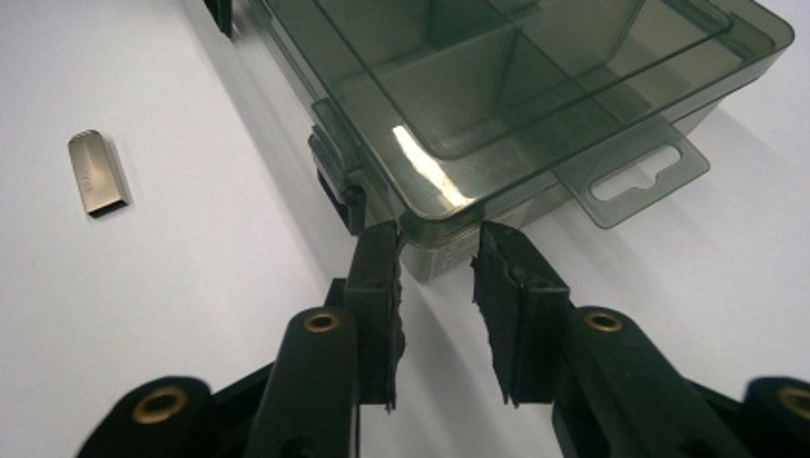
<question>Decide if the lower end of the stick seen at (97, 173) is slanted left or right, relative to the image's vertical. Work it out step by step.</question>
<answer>Ends: lower (110, 214); upper (84, 130)
Result: Right</answer>
